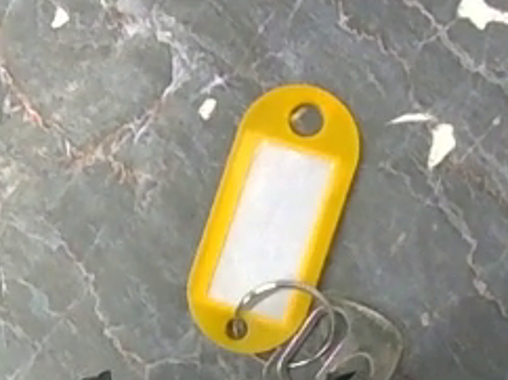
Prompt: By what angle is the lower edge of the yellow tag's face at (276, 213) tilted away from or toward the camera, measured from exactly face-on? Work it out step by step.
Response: Normal (right, down, forward): (-0.01, -0.08, -1.00)
Result: 3° toward

